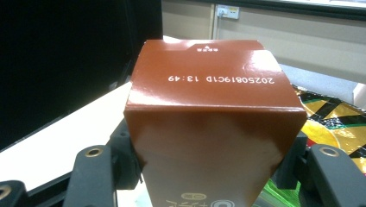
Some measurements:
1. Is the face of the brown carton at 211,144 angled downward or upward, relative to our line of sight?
Down
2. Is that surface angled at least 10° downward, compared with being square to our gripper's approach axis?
Yes
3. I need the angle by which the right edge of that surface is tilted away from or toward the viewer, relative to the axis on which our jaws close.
1° toward
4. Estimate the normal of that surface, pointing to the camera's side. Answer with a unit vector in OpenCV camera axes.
(-0.02, 0.64, -0.77)
